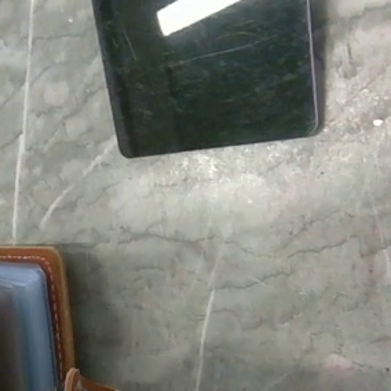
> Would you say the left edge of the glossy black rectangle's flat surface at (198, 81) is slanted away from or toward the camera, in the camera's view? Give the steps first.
Normal (right, down, forward): (-0.55, 0.20, -0.81)
Result: away from the camera
